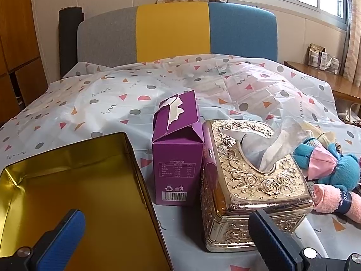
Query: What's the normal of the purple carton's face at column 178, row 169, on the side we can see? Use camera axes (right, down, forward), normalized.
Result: (0.02, 0.55, -0.83)
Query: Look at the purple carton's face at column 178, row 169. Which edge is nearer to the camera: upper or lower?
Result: the upper edge
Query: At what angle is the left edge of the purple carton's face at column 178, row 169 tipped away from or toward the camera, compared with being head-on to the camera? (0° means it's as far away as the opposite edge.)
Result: toward the camera by 1 deg
